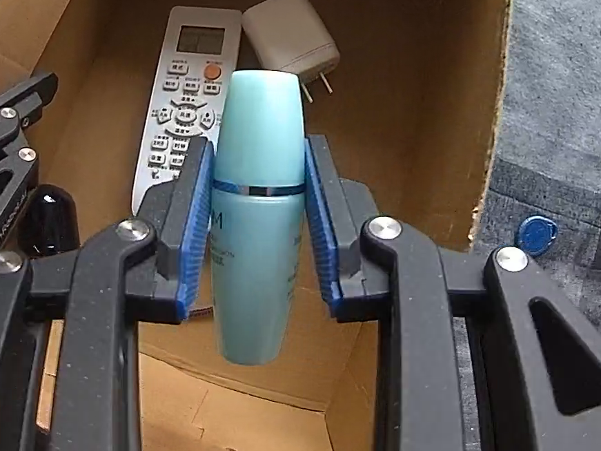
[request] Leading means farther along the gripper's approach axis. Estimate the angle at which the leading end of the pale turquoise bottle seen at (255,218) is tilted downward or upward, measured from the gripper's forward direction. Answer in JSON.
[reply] {"direction": "up", "degrees": 62}
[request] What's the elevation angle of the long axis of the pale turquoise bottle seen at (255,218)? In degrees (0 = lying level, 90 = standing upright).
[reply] 9 deg
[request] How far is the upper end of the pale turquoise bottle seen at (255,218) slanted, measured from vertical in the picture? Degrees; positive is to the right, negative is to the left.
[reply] 2
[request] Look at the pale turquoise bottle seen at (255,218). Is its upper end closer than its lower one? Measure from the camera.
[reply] yes
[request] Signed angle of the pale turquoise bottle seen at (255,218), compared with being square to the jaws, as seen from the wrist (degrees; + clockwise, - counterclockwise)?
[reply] 2
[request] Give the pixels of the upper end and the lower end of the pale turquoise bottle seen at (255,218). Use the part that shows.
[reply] (259,70) and (251,364)
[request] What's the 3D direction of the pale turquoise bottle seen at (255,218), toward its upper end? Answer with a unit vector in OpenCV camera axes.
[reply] x=0.02, y=-0.98, z=-0.21
